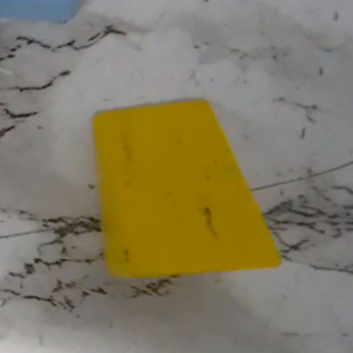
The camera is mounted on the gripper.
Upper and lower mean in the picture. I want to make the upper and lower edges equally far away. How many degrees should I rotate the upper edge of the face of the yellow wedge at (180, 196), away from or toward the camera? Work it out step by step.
Normal (right, down, forward): (0.06, -0.79, -0.61)
Result: Turn it toward the camera by 51°.
